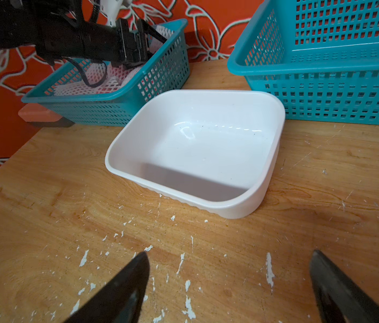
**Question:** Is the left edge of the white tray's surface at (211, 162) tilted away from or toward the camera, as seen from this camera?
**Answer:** away

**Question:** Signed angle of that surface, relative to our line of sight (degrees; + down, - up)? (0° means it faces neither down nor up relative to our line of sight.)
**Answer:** -36

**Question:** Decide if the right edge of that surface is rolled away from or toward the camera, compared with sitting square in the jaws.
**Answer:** toward

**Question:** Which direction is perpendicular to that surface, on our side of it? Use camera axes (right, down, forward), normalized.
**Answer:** (-0.43, -0.56, -0.70)

